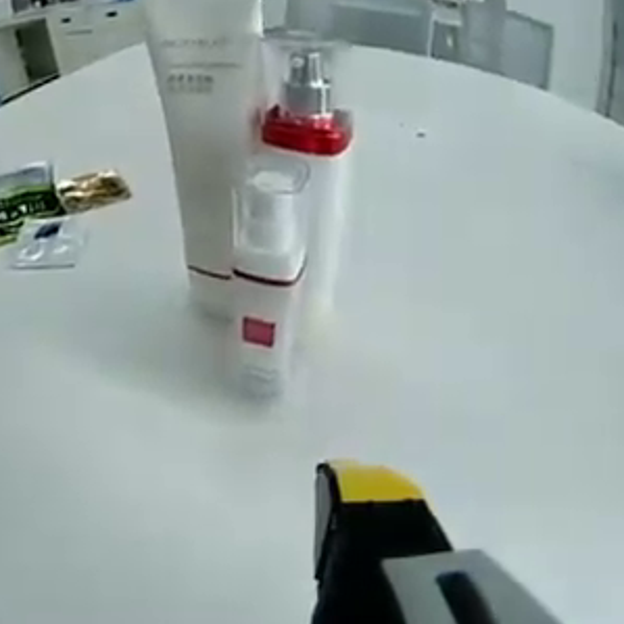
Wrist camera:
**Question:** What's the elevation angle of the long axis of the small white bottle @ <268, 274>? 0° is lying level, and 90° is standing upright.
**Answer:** 82°

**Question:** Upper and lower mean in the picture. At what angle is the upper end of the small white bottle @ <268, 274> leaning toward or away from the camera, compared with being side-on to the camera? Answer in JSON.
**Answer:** {"direction": "toward", "degrees": 35}

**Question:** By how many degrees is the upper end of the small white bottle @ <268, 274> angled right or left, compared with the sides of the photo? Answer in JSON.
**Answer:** {"direction": "right", "degrees": 1}

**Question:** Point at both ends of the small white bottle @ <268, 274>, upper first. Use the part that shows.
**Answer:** <266, 155> and <262, 394>

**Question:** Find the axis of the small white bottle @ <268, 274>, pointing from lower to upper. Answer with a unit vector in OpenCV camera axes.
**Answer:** (0.09, -0.80, -0.59)

